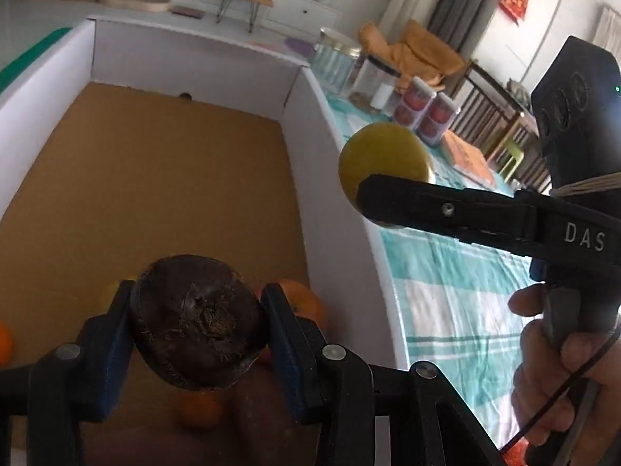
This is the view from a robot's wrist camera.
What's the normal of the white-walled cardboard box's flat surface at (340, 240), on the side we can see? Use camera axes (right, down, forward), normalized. (-0.89, -0.15, -0.44)
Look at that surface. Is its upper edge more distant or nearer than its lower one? more distant
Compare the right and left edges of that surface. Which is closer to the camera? the right edge
